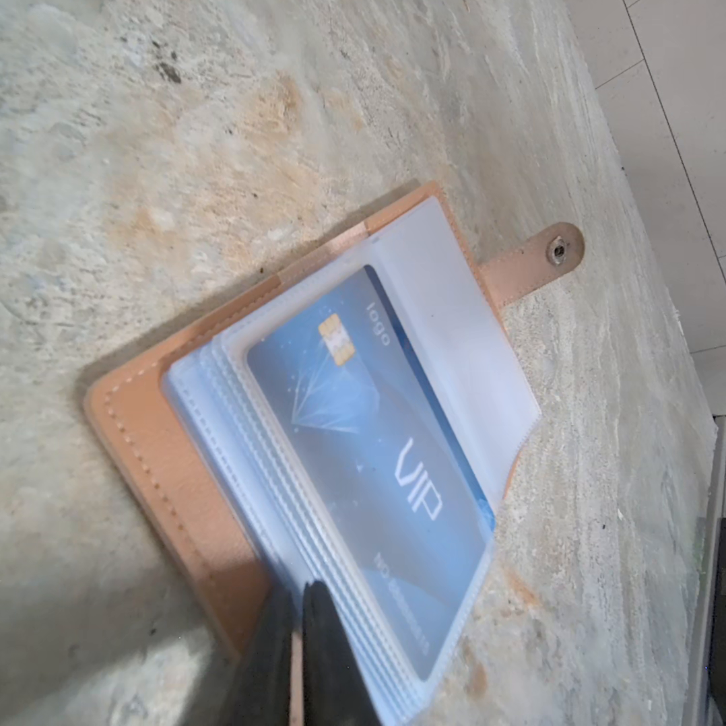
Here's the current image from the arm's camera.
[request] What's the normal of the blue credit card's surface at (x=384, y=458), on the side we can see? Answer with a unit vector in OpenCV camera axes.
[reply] (0.72, -0.21, -0.67)
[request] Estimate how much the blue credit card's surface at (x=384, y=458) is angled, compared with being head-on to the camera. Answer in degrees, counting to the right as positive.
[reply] 48
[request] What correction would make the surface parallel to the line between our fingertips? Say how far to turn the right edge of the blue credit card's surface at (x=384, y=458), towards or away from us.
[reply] turn it 37 degrees towards us
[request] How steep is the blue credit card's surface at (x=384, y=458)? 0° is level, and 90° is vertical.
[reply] 2 degrees
